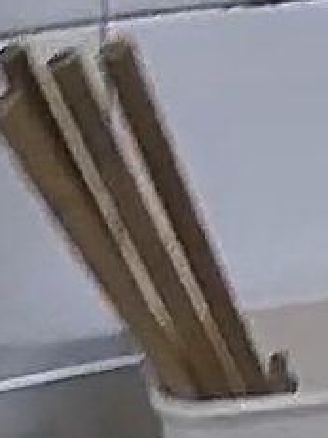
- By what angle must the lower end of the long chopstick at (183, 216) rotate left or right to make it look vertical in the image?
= Turn it 23 degrees left
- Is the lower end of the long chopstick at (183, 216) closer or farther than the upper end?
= Farther
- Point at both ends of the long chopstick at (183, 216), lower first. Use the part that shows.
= (260, 395) and (110, 37)
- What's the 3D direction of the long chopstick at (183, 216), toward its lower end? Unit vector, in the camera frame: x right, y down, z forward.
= x=0.34, y=0.75, z=0.57
